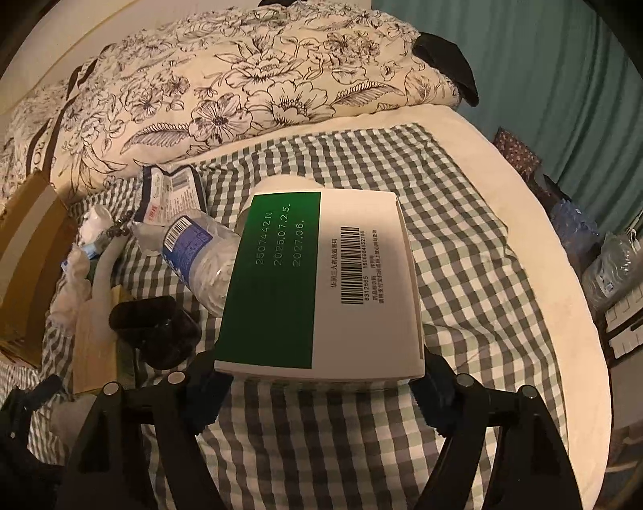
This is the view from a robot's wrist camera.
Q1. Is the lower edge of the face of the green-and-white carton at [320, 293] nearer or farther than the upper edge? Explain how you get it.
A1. Normal (right, down, forward): x=-0.01, y=-0.56, z=-0.83
Result: Nearer

